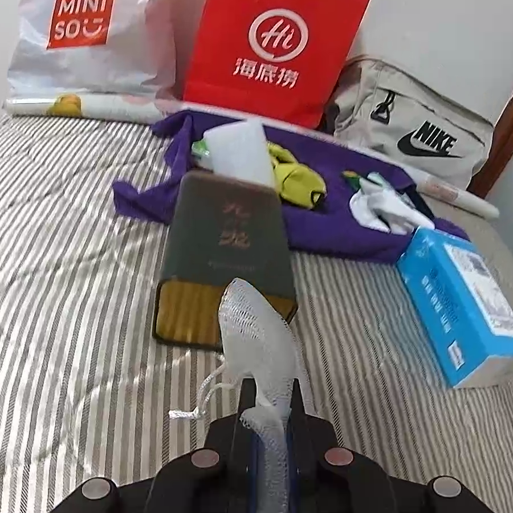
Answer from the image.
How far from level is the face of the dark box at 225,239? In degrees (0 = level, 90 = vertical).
1°
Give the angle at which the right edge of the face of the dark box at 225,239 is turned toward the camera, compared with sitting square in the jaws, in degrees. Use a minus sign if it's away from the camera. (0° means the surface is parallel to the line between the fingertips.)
-17
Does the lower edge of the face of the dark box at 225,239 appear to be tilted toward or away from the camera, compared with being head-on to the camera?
toward
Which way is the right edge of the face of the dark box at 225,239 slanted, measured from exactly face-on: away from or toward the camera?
away
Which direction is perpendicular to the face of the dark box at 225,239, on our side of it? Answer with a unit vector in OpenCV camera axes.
x=0.28, y=-0.72, z=-0.63
